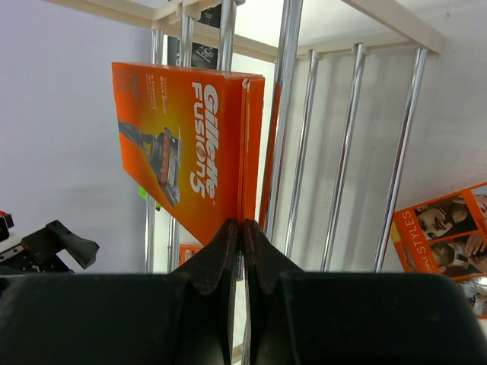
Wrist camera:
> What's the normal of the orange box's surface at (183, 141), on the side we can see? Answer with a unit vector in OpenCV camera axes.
(-0.81, 0.22, -0.55)
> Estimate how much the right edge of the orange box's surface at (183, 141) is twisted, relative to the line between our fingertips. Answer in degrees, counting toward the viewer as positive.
54
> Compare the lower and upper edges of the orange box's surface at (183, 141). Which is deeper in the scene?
the lower edge
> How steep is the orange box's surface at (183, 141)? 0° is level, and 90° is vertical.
11 degrees
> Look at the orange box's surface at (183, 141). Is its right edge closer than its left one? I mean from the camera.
yes
